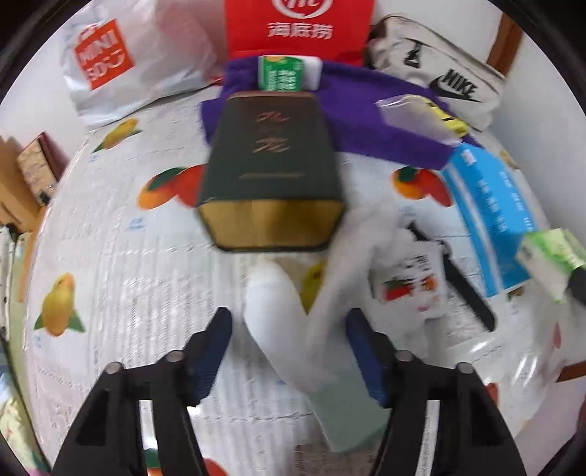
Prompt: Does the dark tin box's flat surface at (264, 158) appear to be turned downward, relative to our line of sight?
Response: No

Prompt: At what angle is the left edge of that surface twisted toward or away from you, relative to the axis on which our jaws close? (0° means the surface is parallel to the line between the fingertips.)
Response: 3° toward me

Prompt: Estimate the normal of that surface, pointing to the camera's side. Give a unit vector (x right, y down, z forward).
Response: (0.07, -0.45, -0.89)

